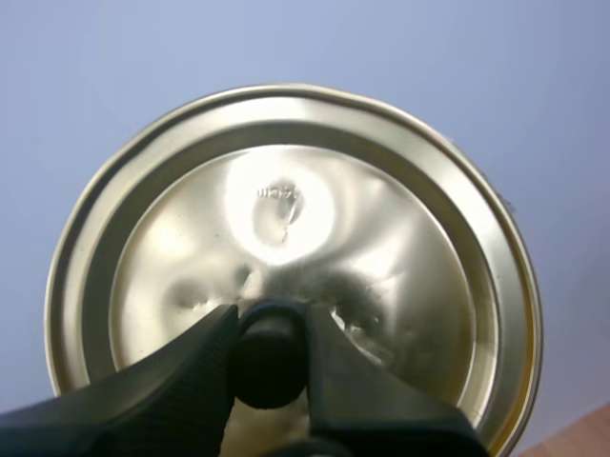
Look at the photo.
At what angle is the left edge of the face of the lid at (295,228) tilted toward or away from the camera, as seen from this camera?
6 deg away from the camera.
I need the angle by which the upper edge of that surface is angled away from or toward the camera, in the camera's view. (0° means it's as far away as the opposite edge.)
1 deg toward the camera.
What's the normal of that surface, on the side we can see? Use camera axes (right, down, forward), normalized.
(-0.08, 0.02, -1.00)
